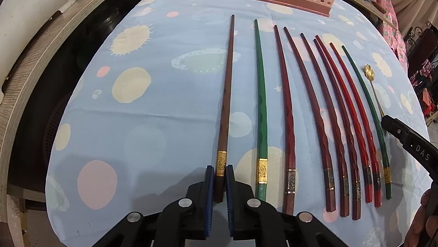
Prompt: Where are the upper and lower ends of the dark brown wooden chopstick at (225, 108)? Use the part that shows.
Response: (232, 14) and (217, 202)

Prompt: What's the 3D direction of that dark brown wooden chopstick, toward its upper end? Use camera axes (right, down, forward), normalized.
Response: [0.09, -0.91, 0.41]

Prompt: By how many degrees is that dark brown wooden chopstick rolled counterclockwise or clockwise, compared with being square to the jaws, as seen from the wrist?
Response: CW by 6°

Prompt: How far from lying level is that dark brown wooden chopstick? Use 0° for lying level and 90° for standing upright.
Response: 0°

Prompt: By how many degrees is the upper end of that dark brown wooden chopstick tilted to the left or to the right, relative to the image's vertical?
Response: right by 5°

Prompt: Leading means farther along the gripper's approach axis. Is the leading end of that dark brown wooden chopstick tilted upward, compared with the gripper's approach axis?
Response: yes

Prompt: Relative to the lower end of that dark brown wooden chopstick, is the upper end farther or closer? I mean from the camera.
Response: farther

